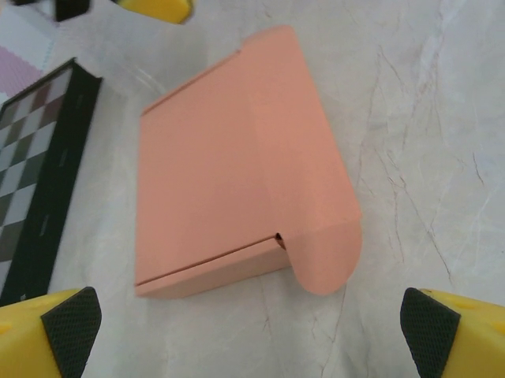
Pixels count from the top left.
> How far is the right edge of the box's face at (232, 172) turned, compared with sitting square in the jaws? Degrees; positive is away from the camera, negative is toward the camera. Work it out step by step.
Normal (right, down, forward): x=-0.48, y=-0.35, z=-0.80
Line between the fingertips: x=1.00, y=-0.01, z=0.01
Result: -29
